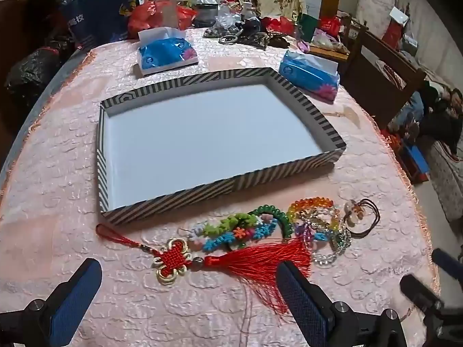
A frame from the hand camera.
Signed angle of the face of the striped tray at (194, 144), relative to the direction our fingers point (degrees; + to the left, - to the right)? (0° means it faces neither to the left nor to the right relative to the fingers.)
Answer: 7
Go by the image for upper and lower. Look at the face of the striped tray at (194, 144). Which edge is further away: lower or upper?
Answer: the upper edge
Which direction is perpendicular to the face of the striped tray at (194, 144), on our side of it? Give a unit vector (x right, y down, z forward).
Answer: x=0.09, y=-0.57, z=-0.82
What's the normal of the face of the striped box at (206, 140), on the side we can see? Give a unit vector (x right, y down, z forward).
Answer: x=0.10, y=-0.57, z=-0.82
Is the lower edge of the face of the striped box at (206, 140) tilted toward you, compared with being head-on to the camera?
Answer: yes
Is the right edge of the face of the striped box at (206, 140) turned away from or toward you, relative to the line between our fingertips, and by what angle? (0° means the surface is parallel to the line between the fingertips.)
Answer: toward me by 6 deg
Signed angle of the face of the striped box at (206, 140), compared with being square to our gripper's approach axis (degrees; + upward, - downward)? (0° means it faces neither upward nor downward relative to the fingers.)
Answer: 41
